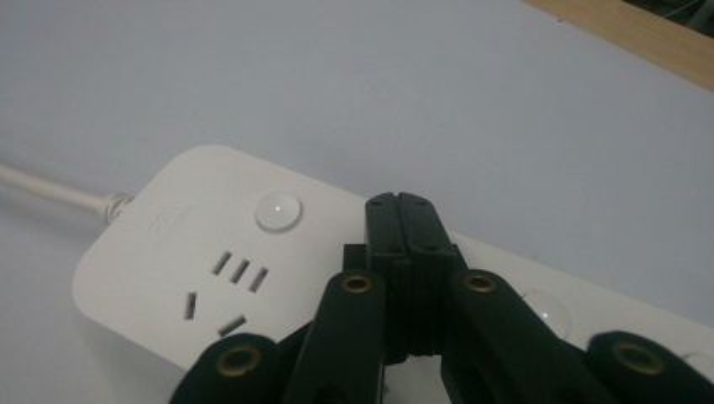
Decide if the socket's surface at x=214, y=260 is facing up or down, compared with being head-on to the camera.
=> Up
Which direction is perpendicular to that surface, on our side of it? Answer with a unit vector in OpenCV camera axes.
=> [0.01, -0.53, -0.85]
